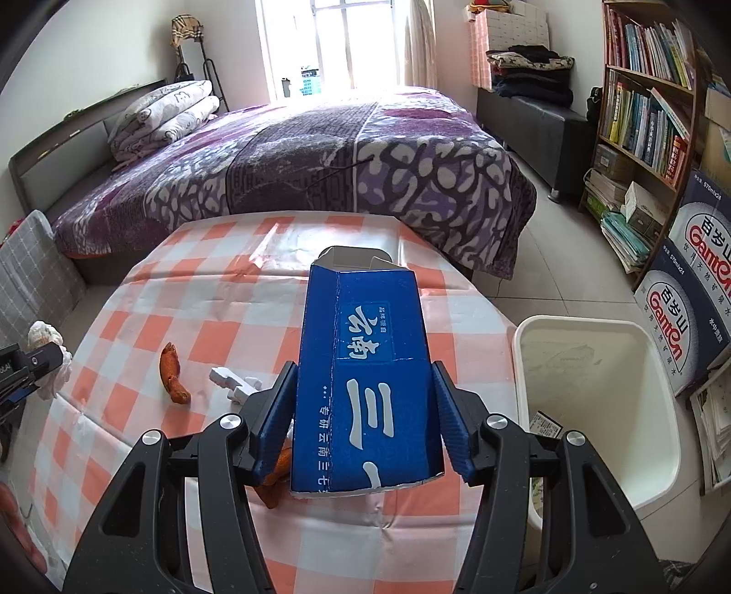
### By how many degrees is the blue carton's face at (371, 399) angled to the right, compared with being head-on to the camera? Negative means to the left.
6

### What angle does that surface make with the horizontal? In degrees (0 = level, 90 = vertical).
9°

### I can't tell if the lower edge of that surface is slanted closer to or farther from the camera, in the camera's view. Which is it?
Closer to the camera

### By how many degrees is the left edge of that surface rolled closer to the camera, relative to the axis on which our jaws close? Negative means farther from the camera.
4

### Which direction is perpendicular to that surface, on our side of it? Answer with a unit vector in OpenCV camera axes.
x=0.07, y=-0.62, z=-0.78

